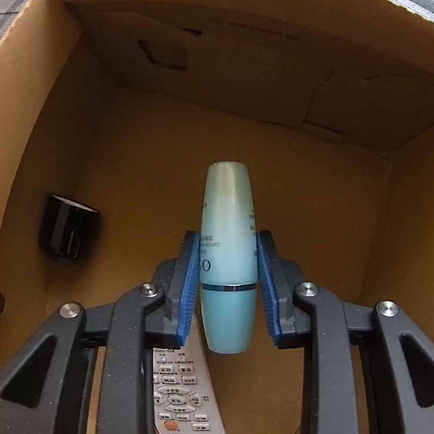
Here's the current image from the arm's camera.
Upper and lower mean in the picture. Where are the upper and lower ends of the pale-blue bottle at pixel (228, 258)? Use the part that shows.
(228, 161) and (229, 354)
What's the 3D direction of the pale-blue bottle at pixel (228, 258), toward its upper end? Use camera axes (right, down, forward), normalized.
x=0.00, y=-0.99, z=0.14
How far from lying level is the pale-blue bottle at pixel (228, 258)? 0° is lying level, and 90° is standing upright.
5°.
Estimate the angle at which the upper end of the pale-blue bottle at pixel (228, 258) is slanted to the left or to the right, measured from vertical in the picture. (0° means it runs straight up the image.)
0°.
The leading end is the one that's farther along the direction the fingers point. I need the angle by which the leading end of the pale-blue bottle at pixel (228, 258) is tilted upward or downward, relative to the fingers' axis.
Up by 57°.
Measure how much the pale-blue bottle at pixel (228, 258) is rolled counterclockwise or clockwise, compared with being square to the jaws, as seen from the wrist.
CCW by 1°.
